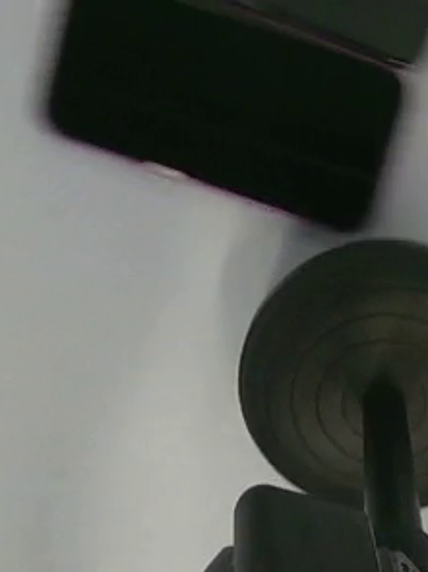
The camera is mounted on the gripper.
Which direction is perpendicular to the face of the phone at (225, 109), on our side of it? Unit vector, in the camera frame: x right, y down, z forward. [0.00, 0.07, -1.00]
